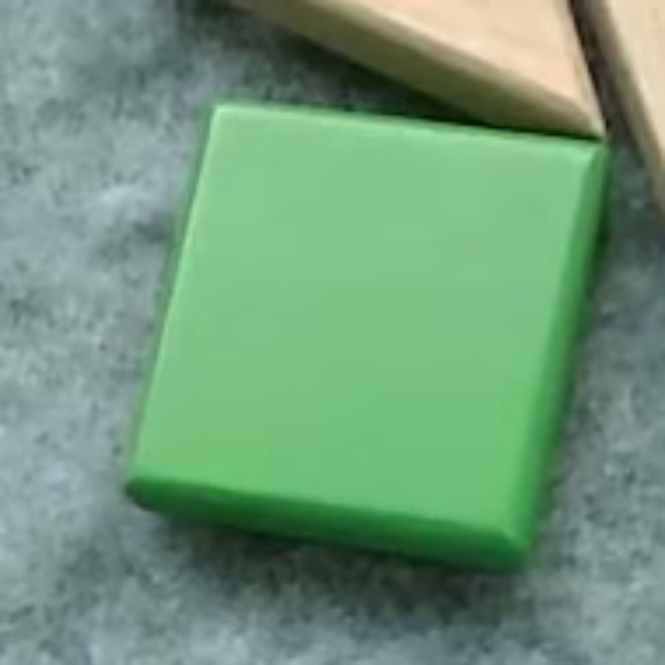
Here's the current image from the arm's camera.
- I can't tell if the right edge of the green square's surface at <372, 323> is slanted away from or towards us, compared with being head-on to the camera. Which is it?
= towards
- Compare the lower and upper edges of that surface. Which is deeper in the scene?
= upper
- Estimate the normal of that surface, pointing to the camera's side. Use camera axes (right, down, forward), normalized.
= x=-0.16, y=-0.38, z=-0.91
